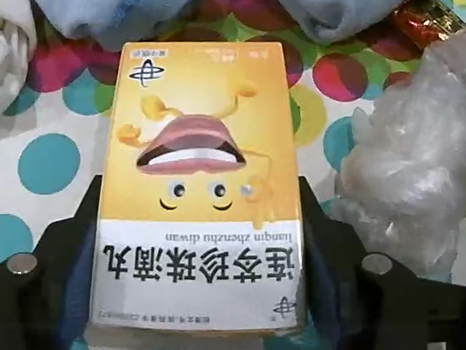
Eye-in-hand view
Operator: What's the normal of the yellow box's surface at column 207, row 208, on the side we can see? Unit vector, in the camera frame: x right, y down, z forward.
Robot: (0.04, -0.38, -0.92)
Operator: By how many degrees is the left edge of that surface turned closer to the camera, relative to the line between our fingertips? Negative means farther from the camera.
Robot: -3
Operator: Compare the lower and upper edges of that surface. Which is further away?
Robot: Upper.
